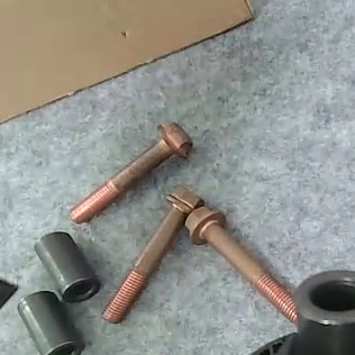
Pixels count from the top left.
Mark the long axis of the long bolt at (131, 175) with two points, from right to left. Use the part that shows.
(185, 131) and (73, 220)
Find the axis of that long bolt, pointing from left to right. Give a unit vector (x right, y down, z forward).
(0.74, -0.63, -0.23)
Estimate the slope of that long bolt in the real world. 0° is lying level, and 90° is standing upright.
6°
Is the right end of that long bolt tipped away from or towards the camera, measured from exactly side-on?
towards the camera
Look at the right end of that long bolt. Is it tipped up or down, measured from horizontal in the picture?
up
